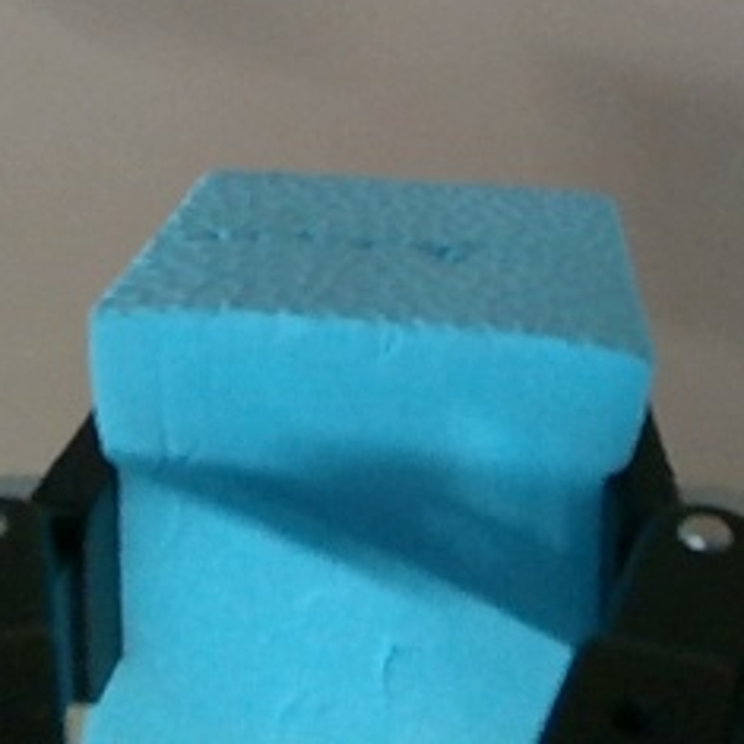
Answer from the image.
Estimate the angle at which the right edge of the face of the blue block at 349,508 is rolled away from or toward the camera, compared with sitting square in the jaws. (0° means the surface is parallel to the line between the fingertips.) Toward by 1 deg
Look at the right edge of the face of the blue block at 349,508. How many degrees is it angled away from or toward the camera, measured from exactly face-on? Toward by 6 deg
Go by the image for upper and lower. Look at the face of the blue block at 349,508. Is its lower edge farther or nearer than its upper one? Farther
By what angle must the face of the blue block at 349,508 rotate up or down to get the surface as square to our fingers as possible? Turn it up by 2 deg
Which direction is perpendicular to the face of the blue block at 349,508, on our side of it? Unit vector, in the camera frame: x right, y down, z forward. [-0.08, 0.40, -0.91]
